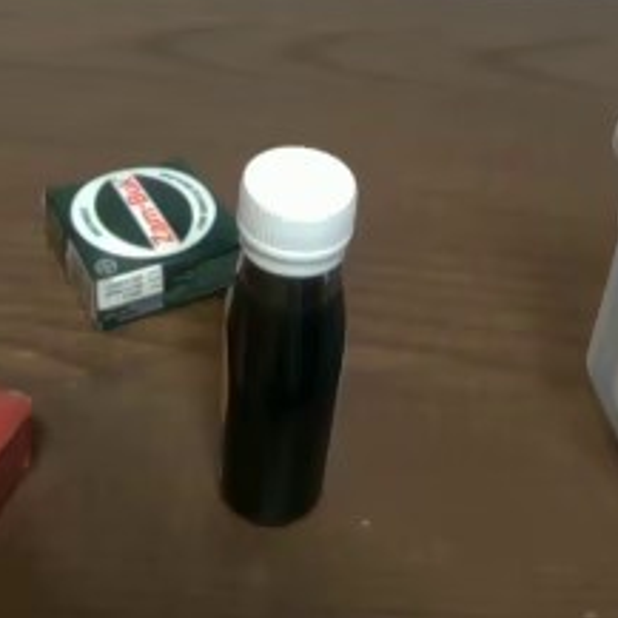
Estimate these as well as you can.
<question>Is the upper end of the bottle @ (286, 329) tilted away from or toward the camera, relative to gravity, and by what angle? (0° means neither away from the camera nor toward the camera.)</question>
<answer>away by 7 deg</answer>
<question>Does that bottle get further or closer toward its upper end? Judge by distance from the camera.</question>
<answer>closer</answer>
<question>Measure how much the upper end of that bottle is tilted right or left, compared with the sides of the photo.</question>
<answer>right by 4 deg</answer>
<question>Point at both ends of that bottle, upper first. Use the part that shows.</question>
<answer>(298, 148) and (272, 525)</answer>
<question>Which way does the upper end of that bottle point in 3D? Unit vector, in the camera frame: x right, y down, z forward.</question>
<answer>(0.07, -0.81, -0.59)</answer>
